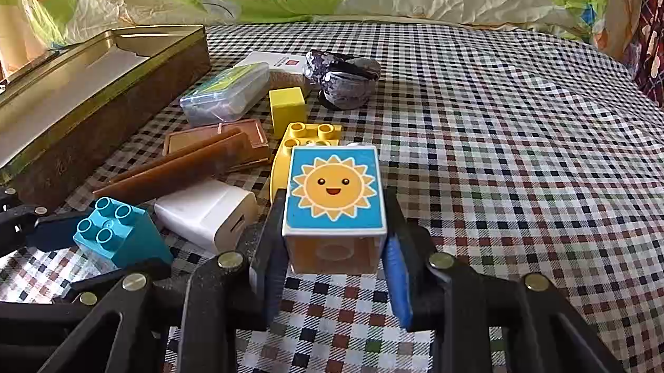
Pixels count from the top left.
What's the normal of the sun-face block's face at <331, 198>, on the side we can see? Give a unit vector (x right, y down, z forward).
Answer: (-0.03, -0.61, -0.79)
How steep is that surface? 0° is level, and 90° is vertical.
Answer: 8°
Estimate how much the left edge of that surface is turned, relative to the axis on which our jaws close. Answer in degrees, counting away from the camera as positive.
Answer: 2
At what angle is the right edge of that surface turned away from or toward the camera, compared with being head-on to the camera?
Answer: toward by 2°
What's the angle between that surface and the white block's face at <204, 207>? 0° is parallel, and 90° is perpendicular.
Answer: 8°
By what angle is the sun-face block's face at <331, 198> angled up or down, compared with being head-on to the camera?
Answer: up by 36°
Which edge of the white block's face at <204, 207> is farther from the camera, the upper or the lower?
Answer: upper
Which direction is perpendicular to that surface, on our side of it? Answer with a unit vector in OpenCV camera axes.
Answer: (-0.05, -0.72, -0.69)
